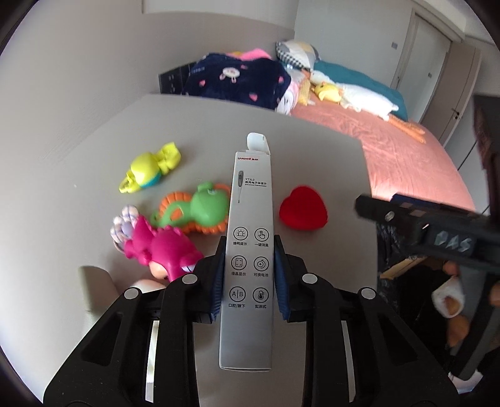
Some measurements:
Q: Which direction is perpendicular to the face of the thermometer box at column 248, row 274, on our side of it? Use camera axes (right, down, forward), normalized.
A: x=0.08, y=-0.50, z=-0.86
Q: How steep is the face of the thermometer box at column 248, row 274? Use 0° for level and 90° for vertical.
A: 7 degrees
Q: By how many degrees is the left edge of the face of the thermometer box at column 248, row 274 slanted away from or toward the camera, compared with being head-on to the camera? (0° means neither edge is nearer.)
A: 4 degrees toward
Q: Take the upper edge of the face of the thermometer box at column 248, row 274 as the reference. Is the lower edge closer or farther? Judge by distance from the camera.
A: closer
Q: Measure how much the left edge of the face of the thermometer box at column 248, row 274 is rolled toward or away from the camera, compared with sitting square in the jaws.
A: 4 degrees toward
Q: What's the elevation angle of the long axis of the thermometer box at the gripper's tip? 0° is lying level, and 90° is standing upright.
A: 7 degrees
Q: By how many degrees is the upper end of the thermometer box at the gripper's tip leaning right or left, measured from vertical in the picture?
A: 2 degrees right
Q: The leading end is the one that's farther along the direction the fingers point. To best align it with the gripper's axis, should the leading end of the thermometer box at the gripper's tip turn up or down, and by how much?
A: turn it 43 degrees down
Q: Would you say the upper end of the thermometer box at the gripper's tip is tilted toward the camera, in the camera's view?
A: no
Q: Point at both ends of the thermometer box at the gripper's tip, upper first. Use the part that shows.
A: column 254, row 133 and column 245, row 370
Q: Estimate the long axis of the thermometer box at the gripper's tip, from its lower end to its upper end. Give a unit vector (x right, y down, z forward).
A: x=0.04, y=-0.86, z=0.50
